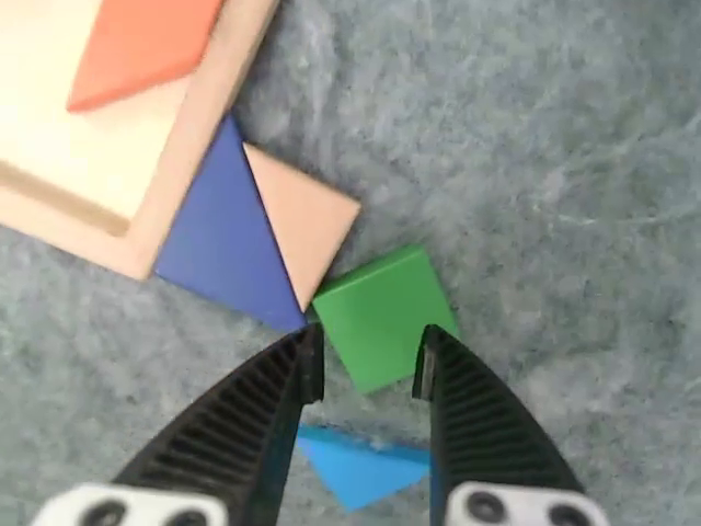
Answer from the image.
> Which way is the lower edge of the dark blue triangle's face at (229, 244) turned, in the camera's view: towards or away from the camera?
Away.
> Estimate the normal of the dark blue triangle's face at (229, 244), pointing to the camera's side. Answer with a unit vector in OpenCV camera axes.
(0.08, 0.24, -0.97)
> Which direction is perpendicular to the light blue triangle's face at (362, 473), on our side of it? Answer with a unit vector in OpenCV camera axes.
(0.05, 0.30, -0.95)
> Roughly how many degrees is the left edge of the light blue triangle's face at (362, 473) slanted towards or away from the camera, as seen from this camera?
5 degrees towards.
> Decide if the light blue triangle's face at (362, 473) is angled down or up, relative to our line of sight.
Down.
